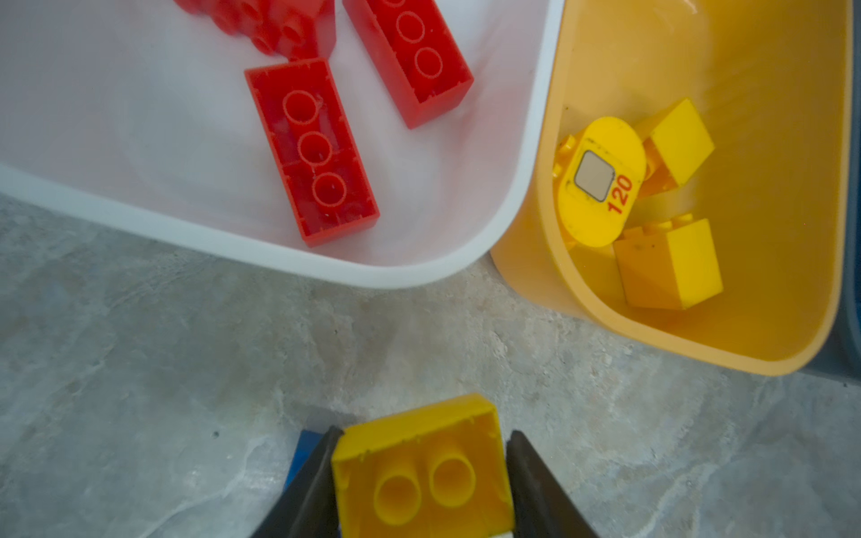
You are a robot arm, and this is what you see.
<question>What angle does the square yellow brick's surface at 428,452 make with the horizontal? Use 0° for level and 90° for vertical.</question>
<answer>9 deg.</answer>
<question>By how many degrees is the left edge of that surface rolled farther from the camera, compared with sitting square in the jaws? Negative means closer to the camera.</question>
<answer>-8</answer>
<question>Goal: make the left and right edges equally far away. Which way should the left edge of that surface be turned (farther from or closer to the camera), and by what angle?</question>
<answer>Turn it 10 deg farther from the camera.</answer>
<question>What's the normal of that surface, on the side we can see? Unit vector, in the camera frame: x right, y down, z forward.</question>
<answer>x=0.17, y=-0.18, z=-0.97</answer>
